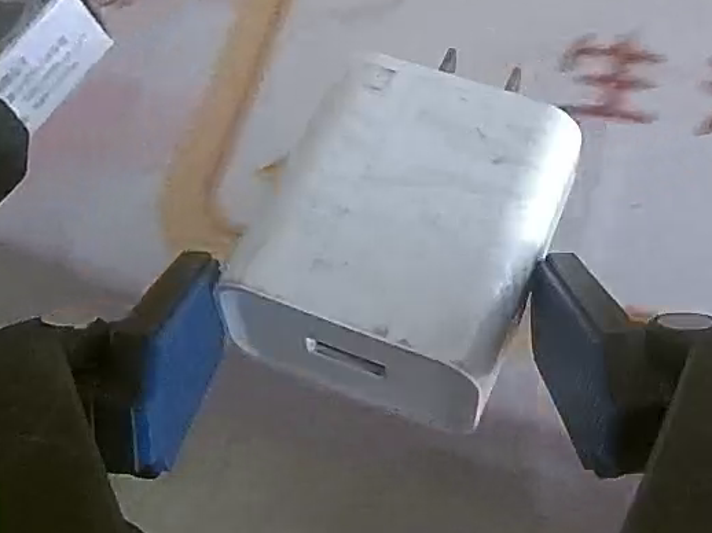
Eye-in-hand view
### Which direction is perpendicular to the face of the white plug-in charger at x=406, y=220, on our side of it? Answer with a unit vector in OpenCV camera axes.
x=-0.07, y=-0.44, z=-0.90

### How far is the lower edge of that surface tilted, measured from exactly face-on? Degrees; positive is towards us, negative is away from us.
28

